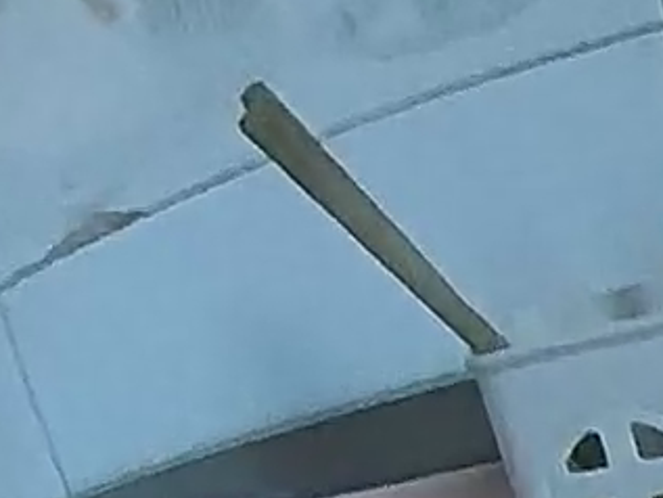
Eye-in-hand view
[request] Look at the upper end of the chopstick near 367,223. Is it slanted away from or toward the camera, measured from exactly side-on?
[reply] Toward the camera.
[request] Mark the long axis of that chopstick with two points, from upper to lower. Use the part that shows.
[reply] 238,93 and 496,356
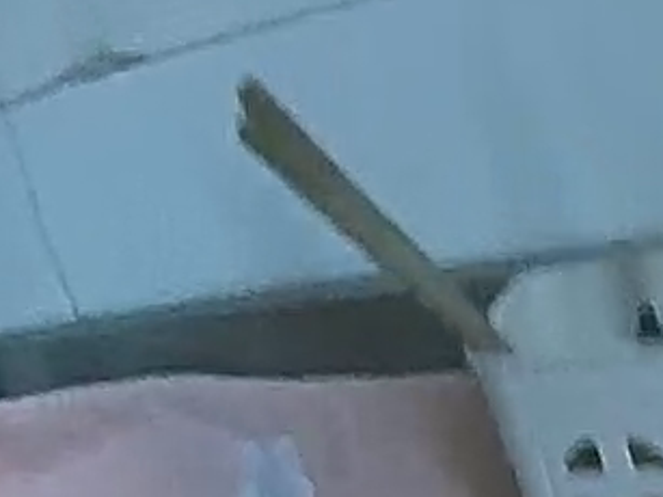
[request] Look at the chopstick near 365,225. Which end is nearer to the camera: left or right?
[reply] The left end.
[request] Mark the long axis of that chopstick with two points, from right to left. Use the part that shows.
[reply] 502,353 and 230,96
